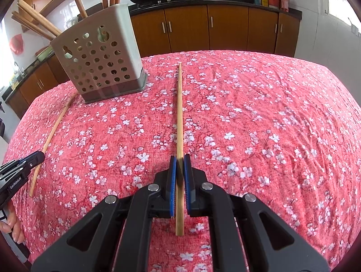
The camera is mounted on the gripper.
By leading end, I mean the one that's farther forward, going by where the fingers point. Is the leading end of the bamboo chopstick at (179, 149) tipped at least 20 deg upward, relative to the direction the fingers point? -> yes
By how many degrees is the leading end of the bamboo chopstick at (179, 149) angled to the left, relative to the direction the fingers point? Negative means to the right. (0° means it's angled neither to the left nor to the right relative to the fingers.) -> 0
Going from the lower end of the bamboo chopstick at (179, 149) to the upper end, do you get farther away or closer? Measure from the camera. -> farther away
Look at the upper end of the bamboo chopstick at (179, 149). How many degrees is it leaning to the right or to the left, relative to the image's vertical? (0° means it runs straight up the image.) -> 0 deg
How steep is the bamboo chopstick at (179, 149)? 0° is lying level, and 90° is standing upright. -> 0 deg
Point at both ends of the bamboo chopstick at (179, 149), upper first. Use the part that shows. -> (179, 63) and (180, 235)
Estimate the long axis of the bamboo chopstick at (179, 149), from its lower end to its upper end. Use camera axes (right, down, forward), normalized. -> x=0.00, y=-0.82, z=0.58
